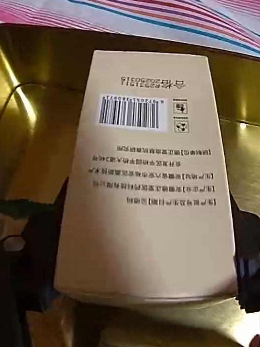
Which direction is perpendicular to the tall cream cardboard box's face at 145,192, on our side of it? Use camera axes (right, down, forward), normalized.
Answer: [0.00, -0.45, -0.89]
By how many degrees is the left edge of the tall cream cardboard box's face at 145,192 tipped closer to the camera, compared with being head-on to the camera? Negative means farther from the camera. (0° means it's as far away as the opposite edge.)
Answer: 3
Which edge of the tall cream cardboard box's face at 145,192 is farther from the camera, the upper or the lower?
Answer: upper
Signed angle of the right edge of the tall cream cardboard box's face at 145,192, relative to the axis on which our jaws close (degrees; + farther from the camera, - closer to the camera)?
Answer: 1
